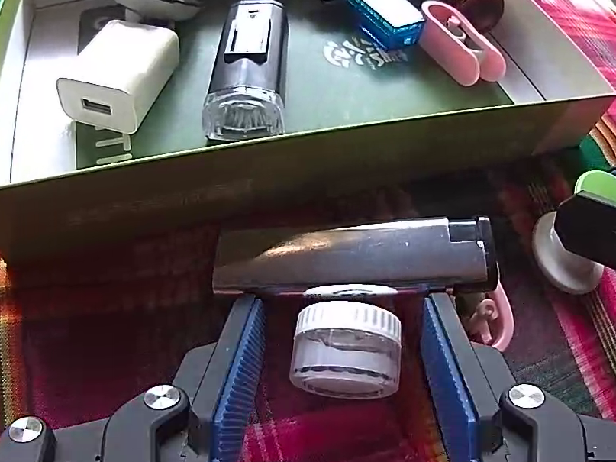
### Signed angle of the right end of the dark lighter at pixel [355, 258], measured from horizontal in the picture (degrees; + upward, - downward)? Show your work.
Ends: right [498, 249]; left [211, 263]
Result: 3

